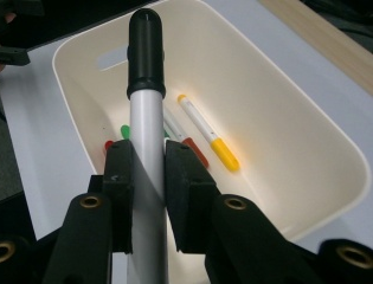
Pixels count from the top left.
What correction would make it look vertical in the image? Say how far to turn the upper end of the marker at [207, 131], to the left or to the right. turn it right by 38°
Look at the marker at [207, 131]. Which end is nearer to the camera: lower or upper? lower
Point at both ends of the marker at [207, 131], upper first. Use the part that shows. [179, 95] and [236, 170]
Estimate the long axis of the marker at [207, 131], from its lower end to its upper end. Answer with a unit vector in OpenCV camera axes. (-0.53, -0.77, 0.35)
